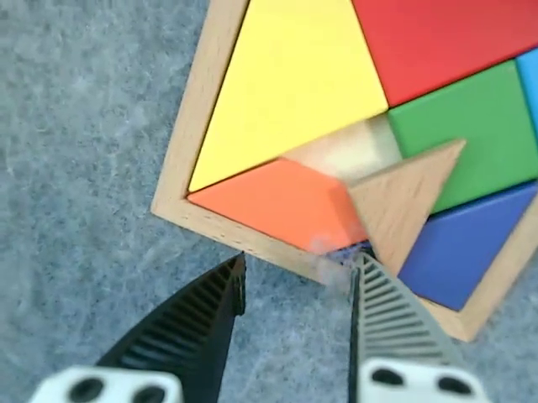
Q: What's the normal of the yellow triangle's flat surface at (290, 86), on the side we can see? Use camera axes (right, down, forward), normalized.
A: x=-0.19, y=0.31, z=-0.93
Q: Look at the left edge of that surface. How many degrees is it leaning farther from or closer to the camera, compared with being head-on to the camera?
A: Farther by 8 deg.
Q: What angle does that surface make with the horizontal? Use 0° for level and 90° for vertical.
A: 3 deg.
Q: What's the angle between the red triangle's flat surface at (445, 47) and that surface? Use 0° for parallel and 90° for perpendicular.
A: 2 deg.
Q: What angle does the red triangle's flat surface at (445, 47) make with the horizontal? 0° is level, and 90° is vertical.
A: 4 deg.
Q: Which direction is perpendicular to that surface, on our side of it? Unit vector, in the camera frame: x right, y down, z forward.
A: x=-0.16, y=0.29, z=-0.94
